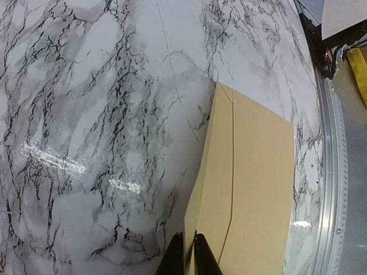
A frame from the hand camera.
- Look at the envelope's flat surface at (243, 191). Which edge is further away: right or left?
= the right edge
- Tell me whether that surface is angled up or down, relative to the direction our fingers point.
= up
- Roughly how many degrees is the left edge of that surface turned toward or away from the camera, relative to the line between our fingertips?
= toward the camera by 26 deg
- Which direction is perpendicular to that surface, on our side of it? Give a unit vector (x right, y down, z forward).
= [0.41, -0.24, -0.88]
